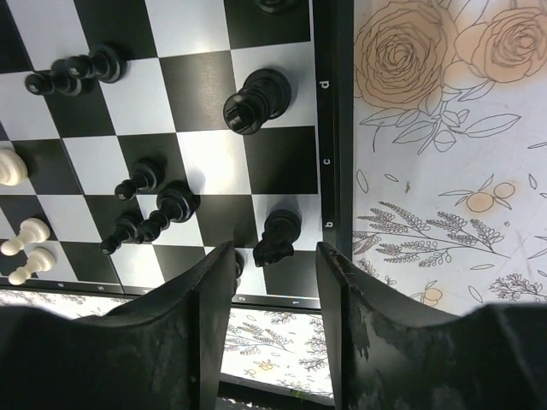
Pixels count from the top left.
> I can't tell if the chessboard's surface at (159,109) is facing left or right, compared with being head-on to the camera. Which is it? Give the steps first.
Normal (right, down, forward): x=-0.21, y=0.47, z=-0.86
Result: left
